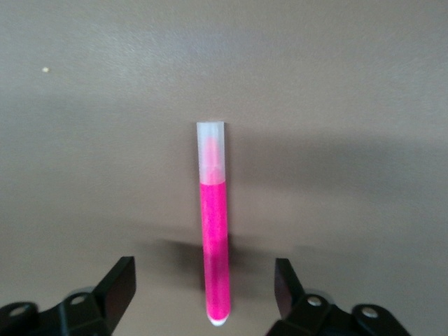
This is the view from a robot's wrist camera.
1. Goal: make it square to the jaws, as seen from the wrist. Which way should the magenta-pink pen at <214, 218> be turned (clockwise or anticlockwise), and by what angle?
turn it 1° clockwise
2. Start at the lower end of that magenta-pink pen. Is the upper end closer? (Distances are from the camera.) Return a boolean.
true
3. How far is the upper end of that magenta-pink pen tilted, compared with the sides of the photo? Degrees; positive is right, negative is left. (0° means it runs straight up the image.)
-2
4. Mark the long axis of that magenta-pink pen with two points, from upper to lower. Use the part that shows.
<210, 122> and <218, 325>
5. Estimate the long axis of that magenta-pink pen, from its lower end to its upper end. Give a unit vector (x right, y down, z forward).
(-0.03, -0.98, -0.18)
